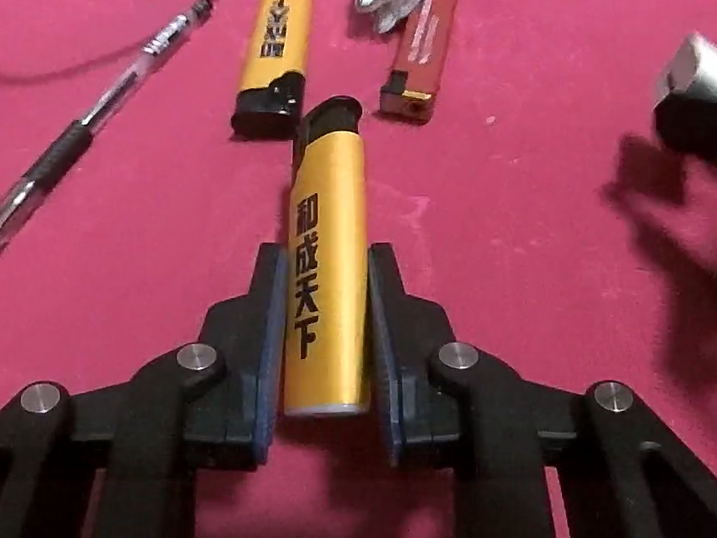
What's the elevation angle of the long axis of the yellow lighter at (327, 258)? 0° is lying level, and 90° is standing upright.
0°
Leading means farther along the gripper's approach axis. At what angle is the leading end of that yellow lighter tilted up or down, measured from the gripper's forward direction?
up by 36°
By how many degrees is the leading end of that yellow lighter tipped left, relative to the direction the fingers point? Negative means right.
-2
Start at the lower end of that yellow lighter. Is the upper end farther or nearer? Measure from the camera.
farther
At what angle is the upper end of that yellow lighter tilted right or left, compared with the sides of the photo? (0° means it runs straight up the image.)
right by 1°
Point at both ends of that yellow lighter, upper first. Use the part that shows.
(331, 96) and (323, 418)
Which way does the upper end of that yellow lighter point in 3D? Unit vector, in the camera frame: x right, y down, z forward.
x=-0.01, y=-0.91, z=0.42
